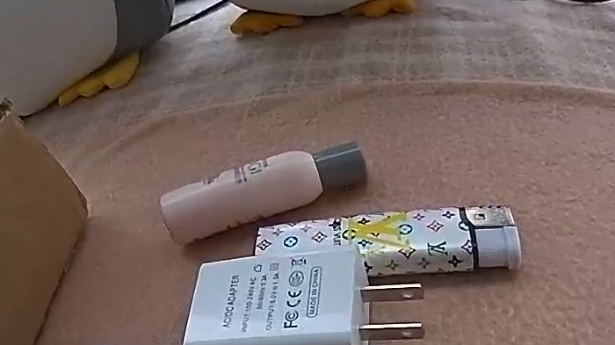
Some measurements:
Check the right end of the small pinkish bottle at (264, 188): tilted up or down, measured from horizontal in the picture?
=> Up.
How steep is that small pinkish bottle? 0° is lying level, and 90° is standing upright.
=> 4 degrees.
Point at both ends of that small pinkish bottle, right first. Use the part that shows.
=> (364, 159) and (165, 224)
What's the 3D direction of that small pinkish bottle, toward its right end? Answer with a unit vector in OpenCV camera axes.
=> [0.95, -0.30, 0.08]
